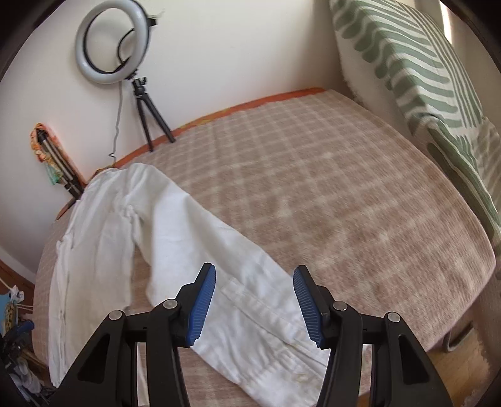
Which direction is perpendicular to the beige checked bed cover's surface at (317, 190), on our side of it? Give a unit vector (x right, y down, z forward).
[-0.24, -0.62, -0.74]

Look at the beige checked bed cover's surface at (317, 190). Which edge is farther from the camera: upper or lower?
the upper edge

